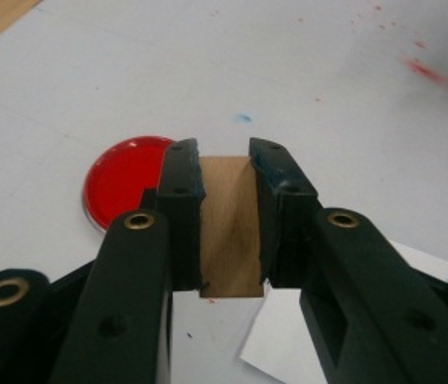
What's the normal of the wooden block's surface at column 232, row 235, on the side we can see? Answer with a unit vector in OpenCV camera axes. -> [0.06, -0.31, -0.95]
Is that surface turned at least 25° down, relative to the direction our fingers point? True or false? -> False.
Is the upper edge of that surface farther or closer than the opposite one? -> Farther.
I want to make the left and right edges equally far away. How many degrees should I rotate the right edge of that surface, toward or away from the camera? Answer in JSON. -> {"turn": "toward", "degrees": 5}
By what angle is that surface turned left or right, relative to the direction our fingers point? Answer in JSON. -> {"direction": "none", "degrees": 0}
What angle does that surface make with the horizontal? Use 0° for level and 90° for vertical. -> 13°.
